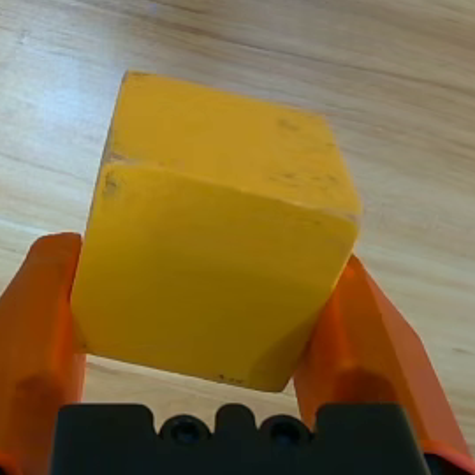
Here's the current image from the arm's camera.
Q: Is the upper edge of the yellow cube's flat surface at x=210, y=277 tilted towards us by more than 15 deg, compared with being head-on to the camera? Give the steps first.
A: Normal (right, down, forward): [0.05, 0.54, -0.84]
Result: Yes
